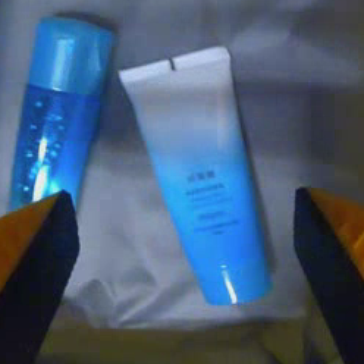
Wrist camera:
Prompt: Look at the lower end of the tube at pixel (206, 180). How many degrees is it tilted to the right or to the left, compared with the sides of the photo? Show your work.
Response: Ends: lower (241, 303); upper (172, 56)
Result: 16° right

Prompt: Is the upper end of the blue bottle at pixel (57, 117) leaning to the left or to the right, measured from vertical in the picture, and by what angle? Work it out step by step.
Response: Ends: upper (77, 20); lower (41, 214)
Result: 10° right

